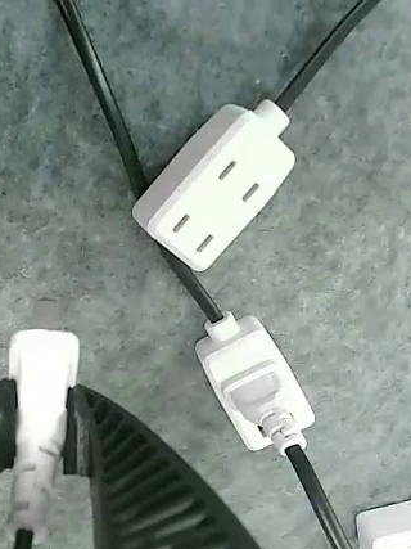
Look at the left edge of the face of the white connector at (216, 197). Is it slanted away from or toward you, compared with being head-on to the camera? Toward.
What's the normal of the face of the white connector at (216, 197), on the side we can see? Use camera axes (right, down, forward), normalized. (0.41, 0.37, -0.84)
